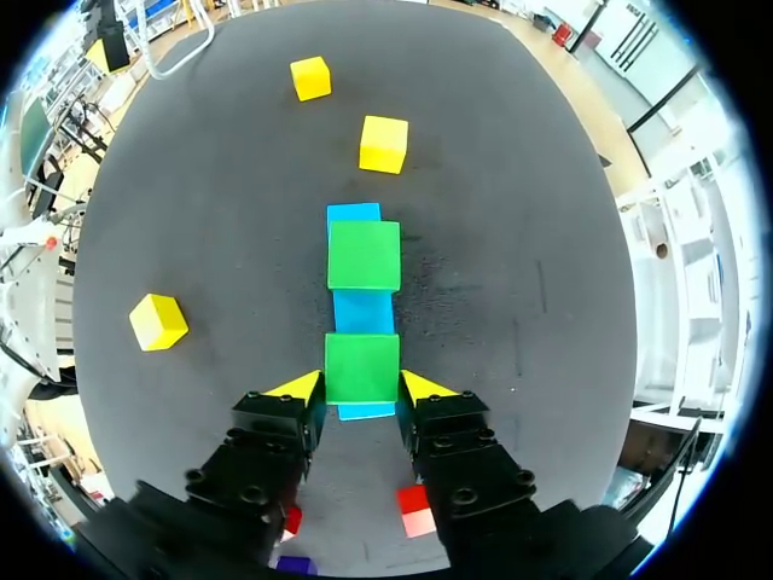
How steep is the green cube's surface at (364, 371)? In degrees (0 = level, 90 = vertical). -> 6 deg
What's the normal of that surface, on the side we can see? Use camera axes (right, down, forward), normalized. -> (0.13, -0.22, -0.97)
